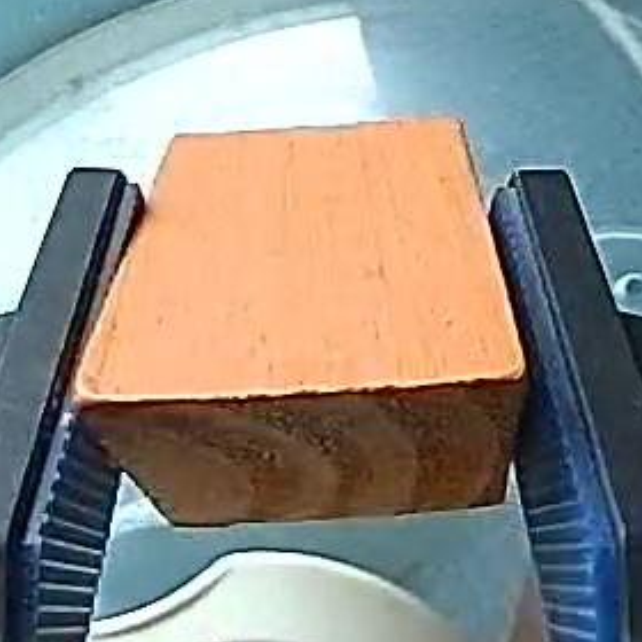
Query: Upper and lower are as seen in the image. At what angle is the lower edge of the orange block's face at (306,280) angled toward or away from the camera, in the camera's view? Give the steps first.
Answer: Normal (right, down, forward): [-0.07, -0.78, -0.62]
Result: toward by 54°
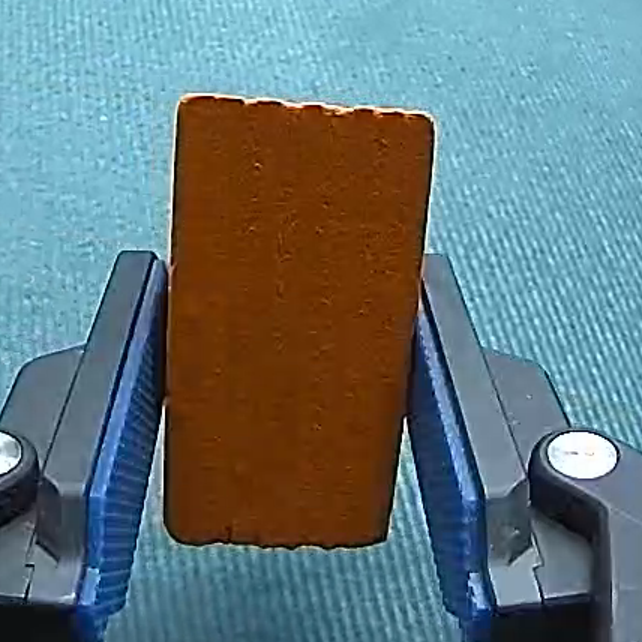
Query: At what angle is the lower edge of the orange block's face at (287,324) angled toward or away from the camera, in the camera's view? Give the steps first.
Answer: Normal (right, down, forward): [0.07, 0.34, -0.94]
Result: away by 20°
